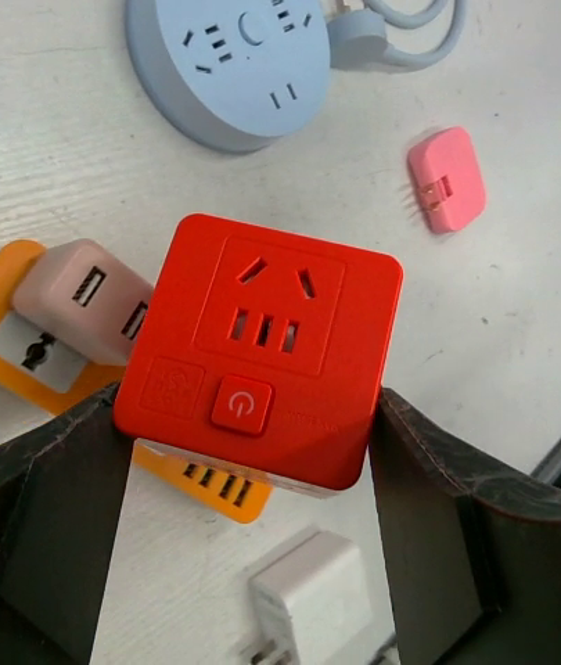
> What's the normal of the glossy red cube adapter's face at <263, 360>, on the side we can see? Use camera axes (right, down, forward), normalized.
x=0.00, y=-0.31, z=-0.95
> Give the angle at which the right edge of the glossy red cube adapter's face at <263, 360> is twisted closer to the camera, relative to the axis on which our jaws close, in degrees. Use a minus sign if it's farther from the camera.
0
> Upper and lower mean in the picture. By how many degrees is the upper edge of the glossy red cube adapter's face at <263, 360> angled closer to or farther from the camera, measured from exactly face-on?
Farther by 15°.
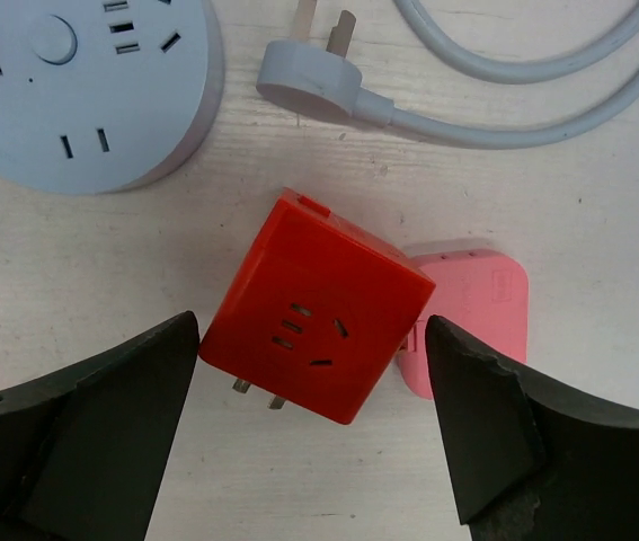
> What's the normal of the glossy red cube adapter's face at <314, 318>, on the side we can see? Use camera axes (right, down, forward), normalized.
x=0.06, y=0.23, z=-0.97
